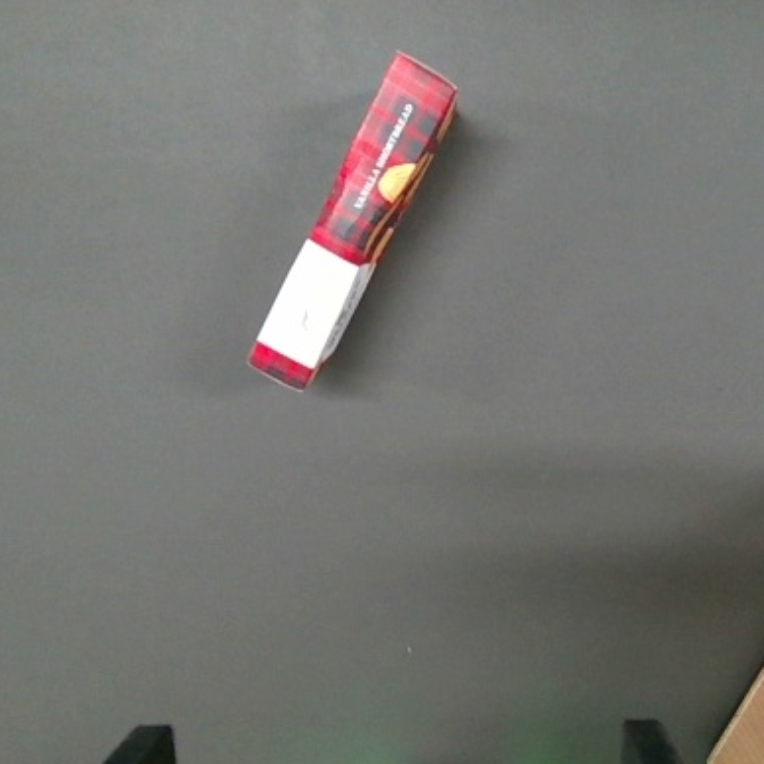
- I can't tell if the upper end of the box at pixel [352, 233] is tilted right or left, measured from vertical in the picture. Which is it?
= Right.
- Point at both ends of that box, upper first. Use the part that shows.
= [428, 70] and [282, 382]
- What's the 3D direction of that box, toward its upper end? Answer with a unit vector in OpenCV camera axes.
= [0.45, -0.87, -0.22]
